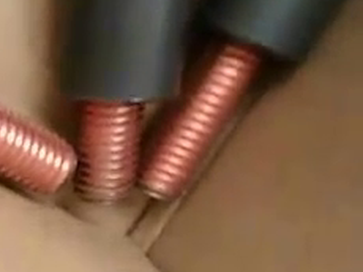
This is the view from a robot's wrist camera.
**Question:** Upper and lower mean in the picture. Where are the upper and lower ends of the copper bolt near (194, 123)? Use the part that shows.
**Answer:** (244, 44) and (148, 195)

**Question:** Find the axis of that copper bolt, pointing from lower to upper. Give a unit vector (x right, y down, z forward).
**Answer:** [0.49, -0.87, 0.01]

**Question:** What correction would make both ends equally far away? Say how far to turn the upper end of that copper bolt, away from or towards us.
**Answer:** Turn it 2 degrees towards us.

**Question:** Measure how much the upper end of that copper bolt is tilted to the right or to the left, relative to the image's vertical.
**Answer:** 32 degrees right.

